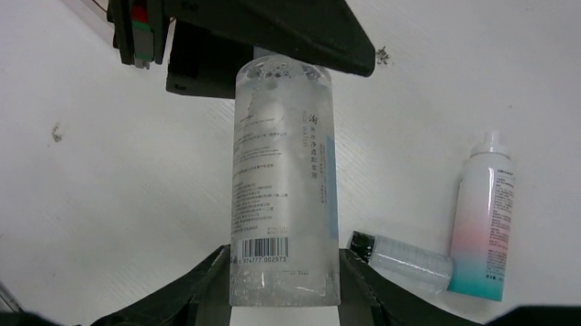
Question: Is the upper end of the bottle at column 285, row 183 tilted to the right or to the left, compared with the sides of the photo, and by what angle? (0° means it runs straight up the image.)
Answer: 1° right.

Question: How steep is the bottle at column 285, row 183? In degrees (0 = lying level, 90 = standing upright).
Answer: 5°.

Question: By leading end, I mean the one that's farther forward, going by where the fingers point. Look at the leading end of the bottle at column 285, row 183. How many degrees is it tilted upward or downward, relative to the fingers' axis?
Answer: 26° up.

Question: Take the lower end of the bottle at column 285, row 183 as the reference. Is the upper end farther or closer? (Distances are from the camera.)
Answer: Farther.

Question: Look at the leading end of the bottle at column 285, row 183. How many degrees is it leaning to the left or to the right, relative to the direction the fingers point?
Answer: 1° right.

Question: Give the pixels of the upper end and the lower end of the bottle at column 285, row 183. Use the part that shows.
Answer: column 287, row 55 and column 284, row 306

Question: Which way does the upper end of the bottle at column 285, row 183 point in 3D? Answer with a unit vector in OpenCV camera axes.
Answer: x=0.01, y=-0.93, z=0.37

